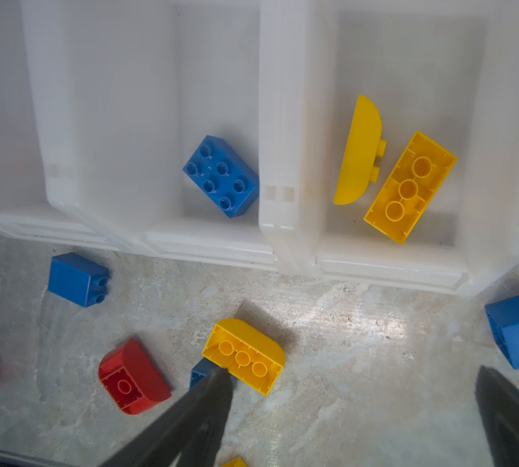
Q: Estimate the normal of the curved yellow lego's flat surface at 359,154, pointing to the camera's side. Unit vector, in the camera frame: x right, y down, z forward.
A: (-0.43, 0.21, -0.88)
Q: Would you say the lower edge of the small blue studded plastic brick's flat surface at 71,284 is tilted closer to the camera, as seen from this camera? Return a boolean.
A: false
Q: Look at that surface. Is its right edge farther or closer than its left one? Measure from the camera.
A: closer
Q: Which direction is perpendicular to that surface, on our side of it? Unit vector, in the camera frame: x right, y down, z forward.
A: (-0.43, 0.18, -0.88)
